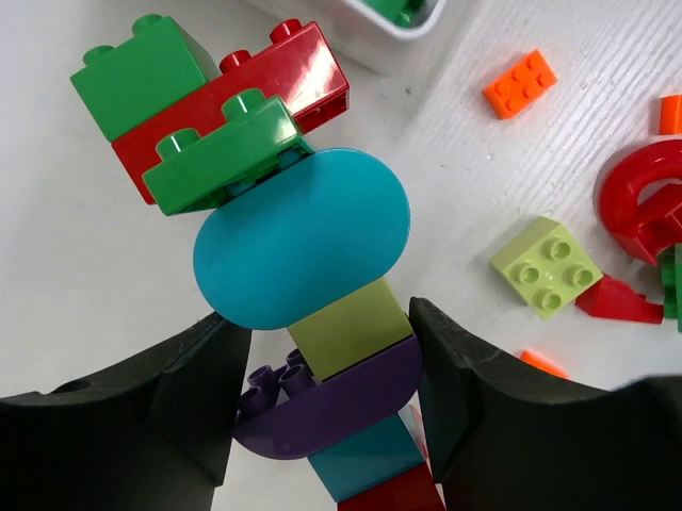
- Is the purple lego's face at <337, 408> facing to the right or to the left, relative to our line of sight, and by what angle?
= To the right by 1°.
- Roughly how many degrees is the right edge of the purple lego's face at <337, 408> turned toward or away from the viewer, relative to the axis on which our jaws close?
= Away from the viewer by 2°.
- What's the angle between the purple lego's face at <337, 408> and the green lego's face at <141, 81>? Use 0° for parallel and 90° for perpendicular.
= 3°.
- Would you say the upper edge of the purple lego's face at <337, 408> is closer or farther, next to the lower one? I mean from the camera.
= Closer.
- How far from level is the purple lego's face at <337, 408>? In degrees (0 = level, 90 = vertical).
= 8°.
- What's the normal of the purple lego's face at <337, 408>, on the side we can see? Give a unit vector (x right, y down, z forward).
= x=0.03, y=0.14, z=-0.99
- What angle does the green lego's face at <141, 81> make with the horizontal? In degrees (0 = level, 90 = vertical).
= 5°.
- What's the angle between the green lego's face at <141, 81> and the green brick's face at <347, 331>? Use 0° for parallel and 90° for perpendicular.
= 2°.
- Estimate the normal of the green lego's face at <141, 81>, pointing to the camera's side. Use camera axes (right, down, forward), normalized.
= x=-0.01, y=0.17, z=-0.98
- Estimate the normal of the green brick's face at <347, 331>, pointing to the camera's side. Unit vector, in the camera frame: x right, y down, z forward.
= x=0.02, y=0.16, z=-0.99
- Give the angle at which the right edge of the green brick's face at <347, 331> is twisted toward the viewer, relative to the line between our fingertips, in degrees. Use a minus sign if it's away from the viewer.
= -2
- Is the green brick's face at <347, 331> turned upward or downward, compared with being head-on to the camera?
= Downward.
